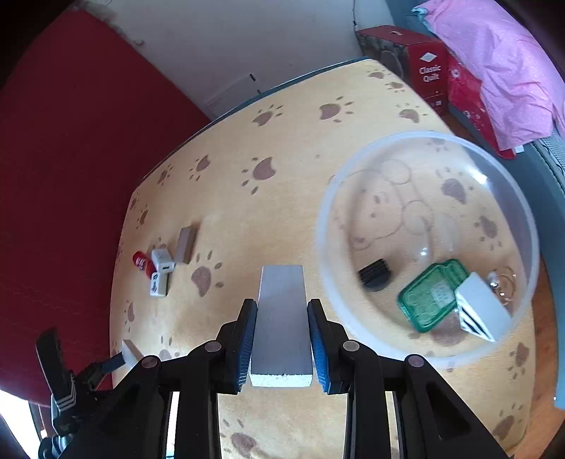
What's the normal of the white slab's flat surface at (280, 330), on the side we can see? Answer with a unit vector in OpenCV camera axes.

(0.01, -0.89, -0.45)

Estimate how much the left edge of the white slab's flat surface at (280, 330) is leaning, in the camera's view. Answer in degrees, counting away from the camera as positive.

0

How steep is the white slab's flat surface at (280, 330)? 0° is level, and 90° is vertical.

45°

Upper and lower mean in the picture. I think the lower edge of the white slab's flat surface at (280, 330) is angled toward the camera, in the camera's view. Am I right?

yes

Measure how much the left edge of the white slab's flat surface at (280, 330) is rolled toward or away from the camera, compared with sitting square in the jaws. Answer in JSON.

{"direction": "toward", "degrees": 1}

